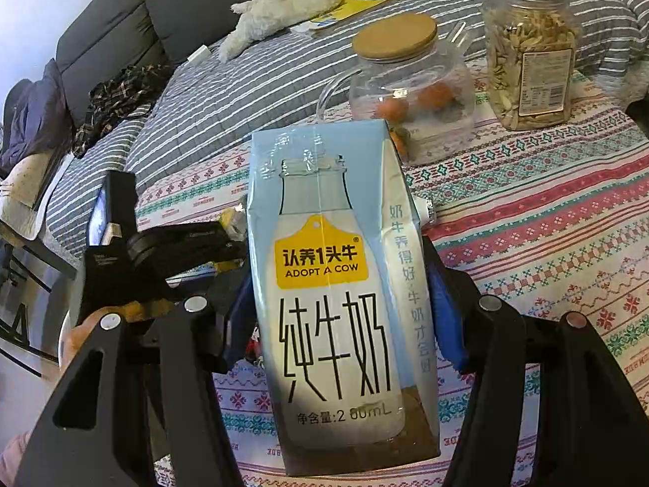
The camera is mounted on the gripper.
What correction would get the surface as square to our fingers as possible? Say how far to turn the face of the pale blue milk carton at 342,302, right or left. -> turn it 6 deg left
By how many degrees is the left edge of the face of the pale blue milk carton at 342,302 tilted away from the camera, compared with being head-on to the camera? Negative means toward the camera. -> -5
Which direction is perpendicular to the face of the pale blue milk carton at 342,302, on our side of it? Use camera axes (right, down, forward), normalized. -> x=0.03, y=-0.23, z=-0.97
